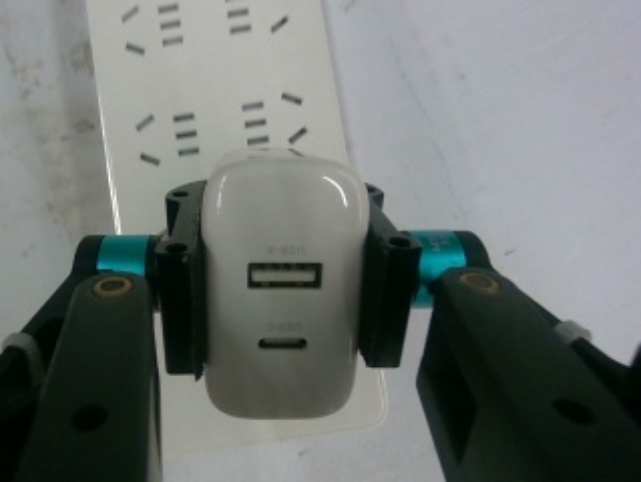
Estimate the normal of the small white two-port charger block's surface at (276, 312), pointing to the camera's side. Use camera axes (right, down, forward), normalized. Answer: (0.17, 0.22, -0.96)
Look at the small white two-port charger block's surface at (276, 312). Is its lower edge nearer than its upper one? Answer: no
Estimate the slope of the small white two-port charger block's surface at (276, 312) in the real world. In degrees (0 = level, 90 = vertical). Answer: 16°
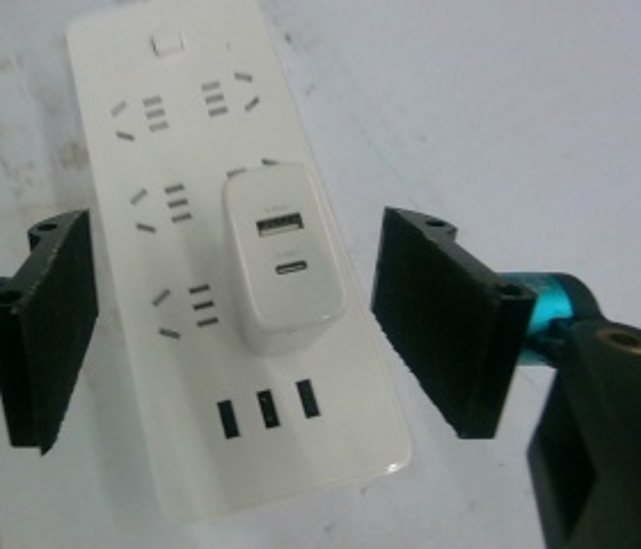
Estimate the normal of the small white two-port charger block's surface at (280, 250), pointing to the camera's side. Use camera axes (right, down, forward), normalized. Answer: (0.15, -0.25, -0.95)
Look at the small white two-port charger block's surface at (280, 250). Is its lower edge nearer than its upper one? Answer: yes
